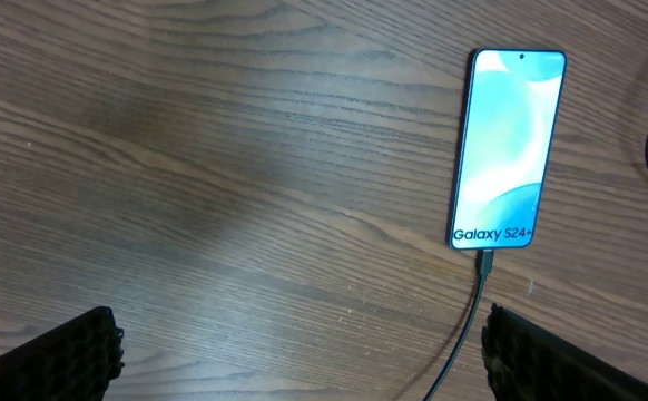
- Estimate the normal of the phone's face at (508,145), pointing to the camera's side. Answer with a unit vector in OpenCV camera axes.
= (0.17, 0.25, -0.95)
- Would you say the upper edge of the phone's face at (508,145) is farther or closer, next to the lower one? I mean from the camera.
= Closer.
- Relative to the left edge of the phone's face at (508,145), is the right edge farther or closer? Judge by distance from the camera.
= Farther.
